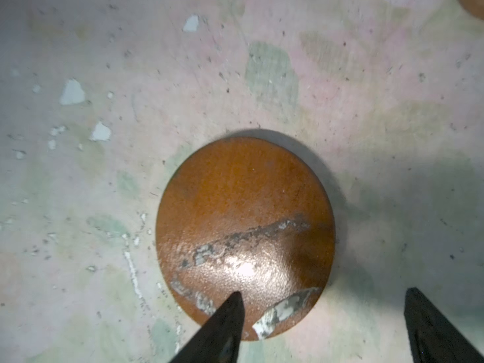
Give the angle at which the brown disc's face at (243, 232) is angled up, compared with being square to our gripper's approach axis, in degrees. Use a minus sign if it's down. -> 26
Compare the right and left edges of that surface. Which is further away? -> the left edge
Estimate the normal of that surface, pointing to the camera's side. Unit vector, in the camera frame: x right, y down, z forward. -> [-0.44, 0.05, -0.90]
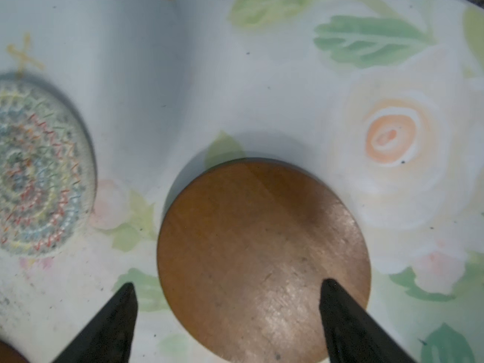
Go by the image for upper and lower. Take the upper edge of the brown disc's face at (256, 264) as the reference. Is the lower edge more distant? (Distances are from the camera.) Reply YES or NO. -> YES
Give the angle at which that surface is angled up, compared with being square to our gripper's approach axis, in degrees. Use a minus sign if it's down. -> 17
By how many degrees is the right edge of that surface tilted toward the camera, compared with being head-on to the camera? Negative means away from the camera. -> 5
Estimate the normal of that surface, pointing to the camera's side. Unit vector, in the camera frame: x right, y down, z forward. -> [-0.12, 0.27, -0.95]
